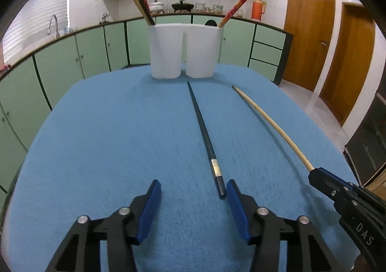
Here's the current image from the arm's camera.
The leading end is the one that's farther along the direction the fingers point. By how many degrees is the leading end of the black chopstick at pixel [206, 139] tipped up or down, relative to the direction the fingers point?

up by 32°

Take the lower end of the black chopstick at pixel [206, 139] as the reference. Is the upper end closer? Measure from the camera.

no

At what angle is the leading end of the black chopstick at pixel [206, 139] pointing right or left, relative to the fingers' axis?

left by 10°

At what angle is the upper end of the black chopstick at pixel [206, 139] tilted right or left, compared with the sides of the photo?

left by 17°

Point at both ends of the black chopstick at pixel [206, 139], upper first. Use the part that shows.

[187, 81] and [224, 198]

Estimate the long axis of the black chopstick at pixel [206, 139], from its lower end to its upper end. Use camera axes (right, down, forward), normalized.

[-0.15, -0.68, 0.72]

